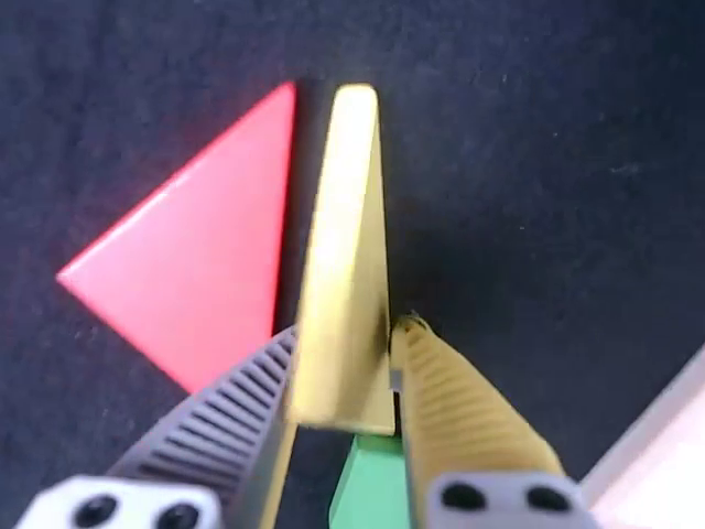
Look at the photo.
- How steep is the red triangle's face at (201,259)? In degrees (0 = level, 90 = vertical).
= 1°
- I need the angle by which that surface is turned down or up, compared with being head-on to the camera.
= down by 28°
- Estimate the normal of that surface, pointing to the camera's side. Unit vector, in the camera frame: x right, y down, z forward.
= (0.06, 0.46, -0.88)
